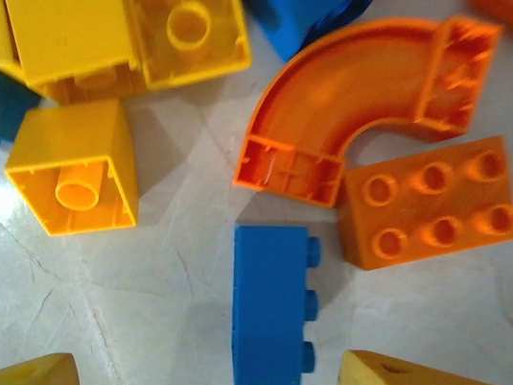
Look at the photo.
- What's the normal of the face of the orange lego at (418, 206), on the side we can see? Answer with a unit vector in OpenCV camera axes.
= [0.08, -0.07, -0.99]
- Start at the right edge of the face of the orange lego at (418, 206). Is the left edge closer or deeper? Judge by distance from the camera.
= closer
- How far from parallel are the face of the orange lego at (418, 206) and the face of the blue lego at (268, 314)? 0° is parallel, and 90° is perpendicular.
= 3 degrees
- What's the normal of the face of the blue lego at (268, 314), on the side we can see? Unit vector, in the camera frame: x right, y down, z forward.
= [0.05, -0.02, -1.00]
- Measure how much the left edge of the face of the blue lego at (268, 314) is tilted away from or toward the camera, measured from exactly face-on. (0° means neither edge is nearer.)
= 5 degrees toward
